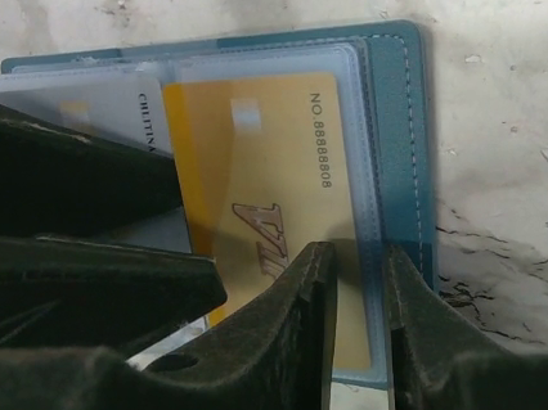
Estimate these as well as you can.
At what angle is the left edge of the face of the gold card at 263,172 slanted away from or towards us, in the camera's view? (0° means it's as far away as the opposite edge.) Away from us by 31 degrees
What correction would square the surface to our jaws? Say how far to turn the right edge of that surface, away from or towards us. Turn it away from us by 18 degrees
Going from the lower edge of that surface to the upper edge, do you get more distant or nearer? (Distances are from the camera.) Nearer
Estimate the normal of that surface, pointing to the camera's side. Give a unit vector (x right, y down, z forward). x=-0.48, y=0.31, z=-0.82
